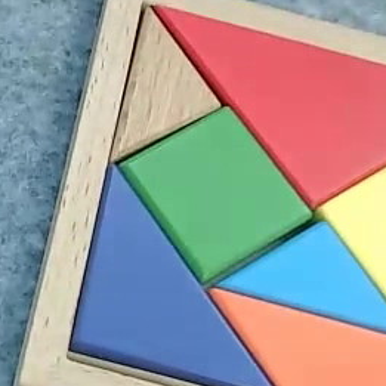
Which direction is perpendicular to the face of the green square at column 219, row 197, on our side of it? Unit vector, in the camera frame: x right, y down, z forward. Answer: [0.37, -0.43, -0.82]
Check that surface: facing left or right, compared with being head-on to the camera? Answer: Right.
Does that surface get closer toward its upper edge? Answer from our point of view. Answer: No.
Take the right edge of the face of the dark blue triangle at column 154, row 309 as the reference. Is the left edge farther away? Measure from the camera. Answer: No.
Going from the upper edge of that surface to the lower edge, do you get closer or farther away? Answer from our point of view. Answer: Closer.
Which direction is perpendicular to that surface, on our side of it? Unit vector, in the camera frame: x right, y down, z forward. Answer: [0.34, -0.41, -0.85]
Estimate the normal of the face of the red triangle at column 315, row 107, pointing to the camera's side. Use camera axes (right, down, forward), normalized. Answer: [0.38, -0.43, -0.82]
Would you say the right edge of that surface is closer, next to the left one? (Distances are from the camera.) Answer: No.
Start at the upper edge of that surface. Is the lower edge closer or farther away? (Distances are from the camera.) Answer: Closer.
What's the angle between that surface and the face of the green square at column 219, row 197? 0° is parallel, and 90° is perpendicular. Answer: 1°.
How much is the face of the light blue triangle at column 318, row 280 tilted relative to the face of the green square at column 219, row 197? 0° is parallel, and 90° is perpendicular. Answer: 1°.
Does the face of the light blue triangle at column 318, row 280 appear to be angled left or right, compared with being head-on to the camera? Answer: Right.
